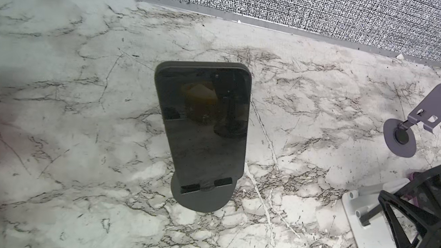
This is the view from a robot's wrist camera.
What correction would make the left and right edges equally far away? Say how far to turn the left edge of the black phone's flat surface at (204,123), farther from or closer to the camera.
turn it farther from the camera by 7 degrees
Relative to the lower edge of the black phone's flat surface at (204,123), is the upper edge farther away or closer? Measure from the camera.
closer
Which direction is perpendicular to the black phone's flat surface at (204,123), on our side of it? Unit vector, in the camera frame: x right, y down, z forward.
x=0.13, y=0.68, z=-0.73
